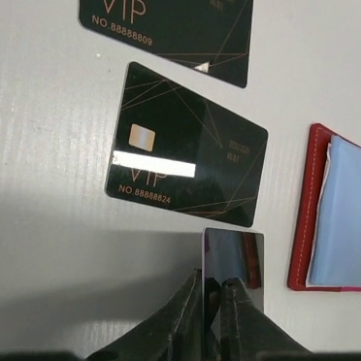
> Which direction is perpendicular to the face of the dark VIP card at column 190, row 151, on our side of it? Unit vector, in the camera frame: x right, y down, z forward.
[0.60, -0.01, -0.80]
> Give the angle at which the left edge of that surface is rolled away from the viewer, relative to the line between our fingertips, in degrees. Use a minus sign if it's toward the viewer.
-44
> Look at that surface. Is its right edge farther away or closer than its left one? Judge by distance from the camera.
farther away
